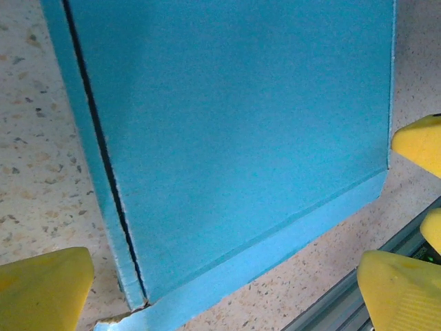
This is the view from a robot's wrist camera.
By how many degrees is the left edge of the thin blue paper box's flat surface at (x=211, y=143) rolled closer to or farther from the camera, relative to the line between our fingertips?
Closer to the camera by 35°.
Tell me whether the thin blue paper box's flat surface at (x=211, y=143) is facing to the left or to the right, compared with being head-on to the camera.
To the right.
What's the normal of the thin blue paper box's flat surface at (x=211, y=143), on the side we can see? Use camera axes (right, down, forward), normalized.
[0.56, 0.15, -0.82]
